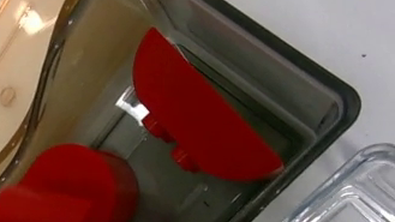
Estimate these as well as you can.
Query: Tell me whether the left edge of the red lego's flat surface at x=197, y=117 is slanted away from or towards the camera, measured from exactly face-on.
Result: Away from the camera.
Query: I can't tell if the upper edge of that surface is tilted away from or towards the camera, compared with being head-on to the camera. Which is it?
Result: Away from the camera.
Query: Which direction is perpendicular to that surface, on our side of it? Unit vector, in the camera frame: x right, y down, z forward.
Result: x=-0.17, y=-0.17, z=-0.97
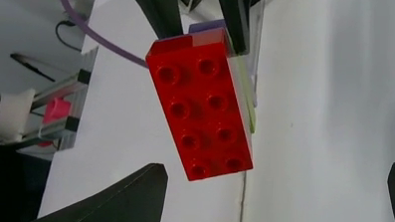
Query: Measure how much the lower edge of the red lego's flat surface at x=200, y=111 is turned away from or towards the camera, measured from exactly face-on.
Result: 25 deg away from the camera.
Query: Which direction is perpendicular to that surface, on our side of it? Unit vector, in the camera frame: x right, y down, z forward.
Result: x=-0.10, y=0.42, z=-0.90
